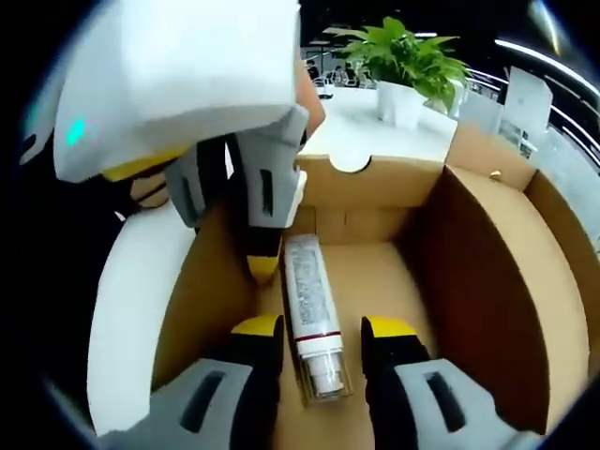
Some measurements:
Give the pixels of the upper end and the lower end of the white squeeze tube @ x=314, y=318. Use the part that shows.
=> x=300, y=235 and x=329, y=400
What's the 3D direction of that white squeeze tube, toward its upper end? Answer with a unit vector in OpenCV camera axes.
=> [-0.12, -0.73, 0.68]
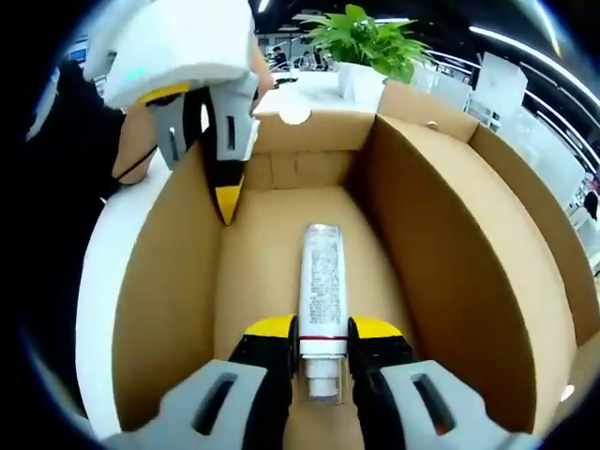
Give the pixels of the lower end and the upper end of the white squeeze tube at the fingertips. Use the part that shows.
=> x=323, y=403 and x=322, y=224
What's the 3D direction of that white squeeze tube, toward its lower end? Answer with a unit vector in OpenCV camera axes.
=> [-0.06, 0.77, -0.64]
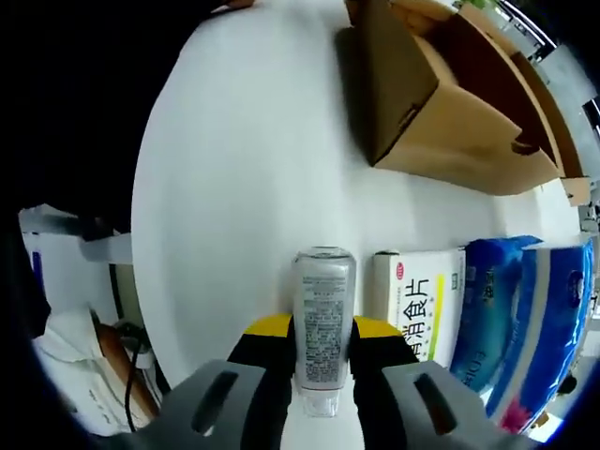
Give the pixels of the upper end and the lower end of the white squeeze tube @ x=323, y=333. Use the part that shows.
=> x=327, y=246 and x=317, y=416
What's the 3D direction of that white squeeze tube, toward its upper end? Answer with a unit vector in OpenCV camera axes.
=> [0.04, -1.00, 0.08]
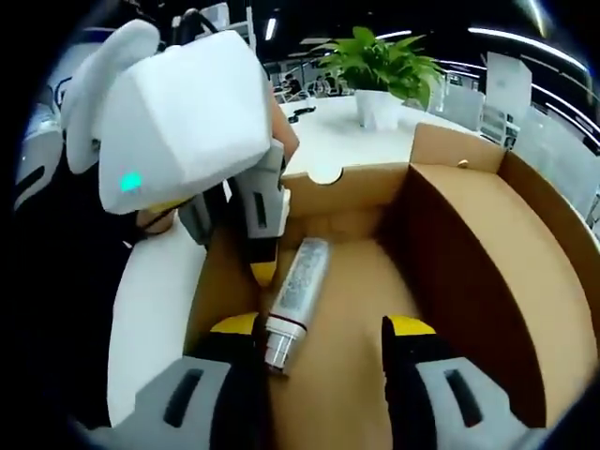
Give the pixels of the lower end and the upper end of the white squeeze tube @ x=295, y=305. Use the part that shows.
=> x=272, y=371 and x=317, y=238
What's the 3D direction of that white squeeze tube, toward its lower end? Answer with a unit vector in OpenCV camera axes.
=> [-0.31, 0.72, -0.63]
